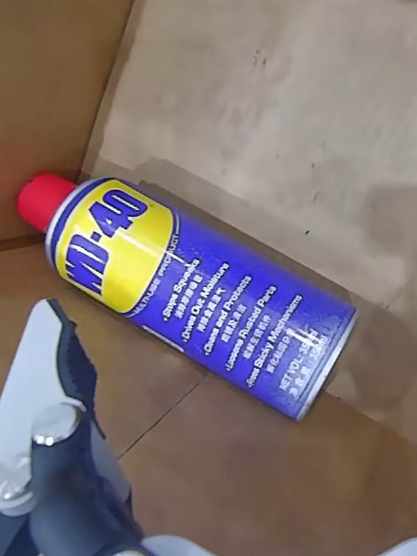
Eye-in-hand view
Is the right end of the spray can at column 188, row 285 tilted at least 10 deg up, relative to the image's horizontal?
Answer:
no
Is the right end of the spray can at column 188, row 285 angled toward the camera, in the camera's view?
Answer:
yes
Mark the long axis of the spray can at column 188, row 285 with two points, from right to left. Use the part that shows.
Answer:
column 331, row 370 and column 23, row 187
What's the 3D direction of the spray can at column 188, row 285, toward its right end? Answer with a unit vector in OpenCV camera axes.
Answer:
x=0.81, y=0.49, z=-0.31
